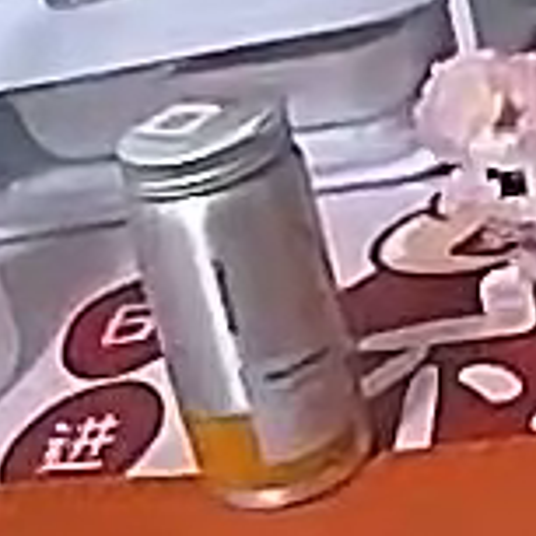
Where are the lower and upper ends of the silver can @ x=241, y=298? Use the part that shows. x=301, y=501 and x=185, y=95
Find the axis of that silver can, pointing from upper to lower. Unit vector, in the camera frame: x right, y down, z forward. x=0.27, y=0.89, z=0.37
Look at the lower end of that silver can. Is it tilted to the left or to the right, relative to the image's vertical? right
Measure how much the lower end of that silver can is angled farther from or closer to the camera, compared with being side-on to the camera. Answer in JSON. {"direction": "farther", "degrees": 23}
